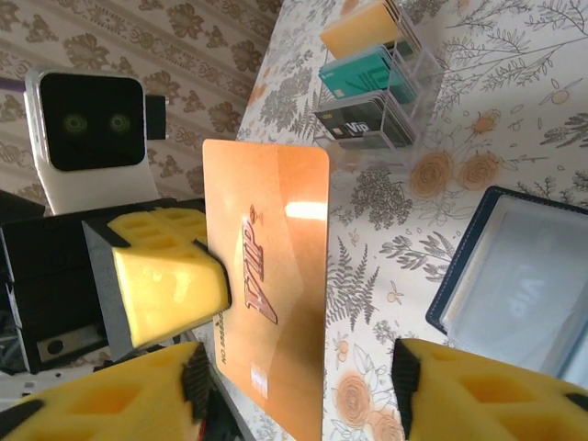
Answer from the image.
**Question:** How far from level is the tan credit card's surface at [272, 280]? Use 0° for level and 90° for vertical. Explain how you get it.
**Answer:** Normal (right, down, forward): [-0.72, 0.17, -0.67]
Up: [-0.81, -0.28, -0.51]
Result: 28 degrees

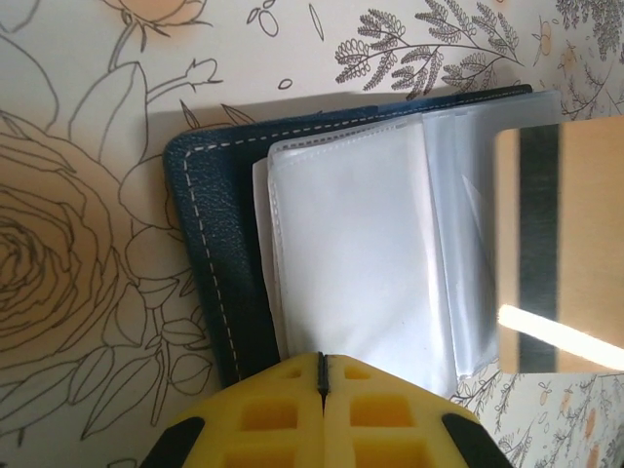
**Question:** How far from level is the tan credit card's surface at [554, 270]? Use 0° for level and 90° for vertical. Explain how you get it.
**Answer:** Normal (right, down, forward): [-0.31, 0.26, -0.91]
Up: [0.61, 0.08, -0.78]
Result: 57 degrees

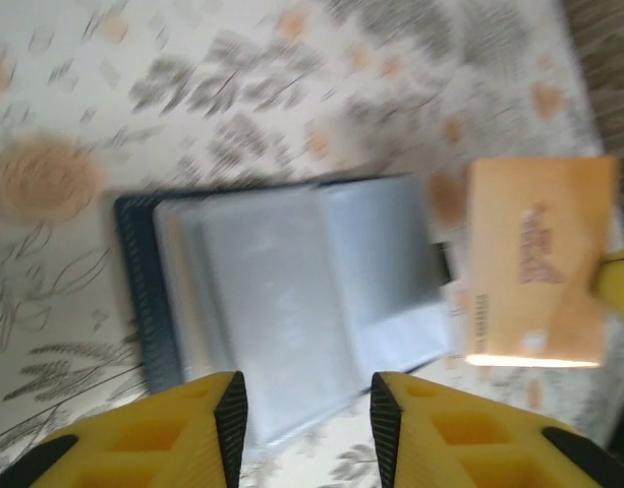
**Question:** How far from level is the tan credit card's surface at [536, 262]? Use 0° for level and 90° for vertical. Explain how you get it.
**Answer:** Normal (right, down, forward): [-0.11, 0.07, -0.99]
Up: [0.61, -0.15, -0.78]
Result: 46 degrees

